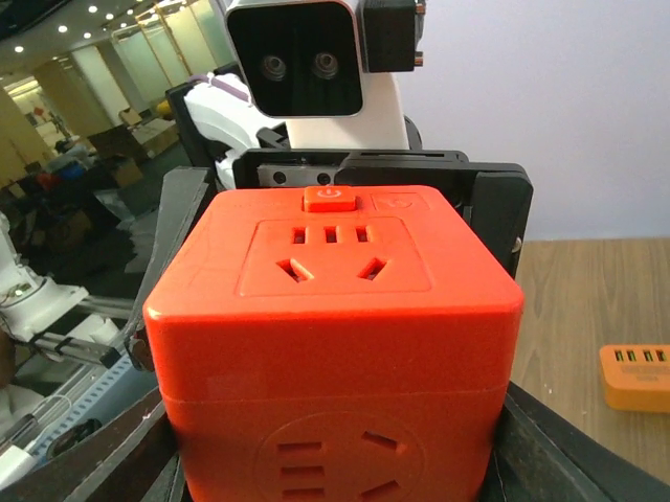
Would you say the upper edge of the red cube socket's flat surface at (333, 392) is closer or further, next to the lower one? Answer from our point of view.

Closer.

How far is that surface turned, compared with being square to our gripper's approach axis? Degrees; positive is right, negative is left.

2

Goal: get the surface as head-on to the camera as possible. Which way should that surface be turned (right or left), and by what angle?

Turn it left by 2°.

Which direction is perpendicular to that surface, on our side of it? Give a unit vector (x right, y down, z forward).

(0.03, 0.40, -0.92)

